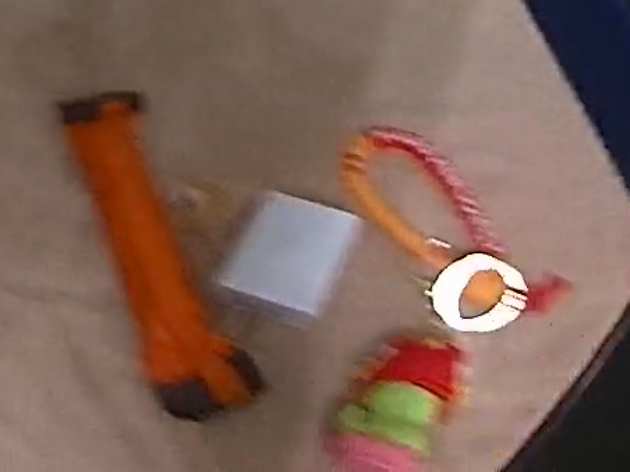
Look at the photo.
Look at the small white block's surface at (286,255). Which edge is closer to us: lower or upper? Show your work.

Normal (right, down, forward): (0.03, -0.38, -0.92)
Result: The lower edge

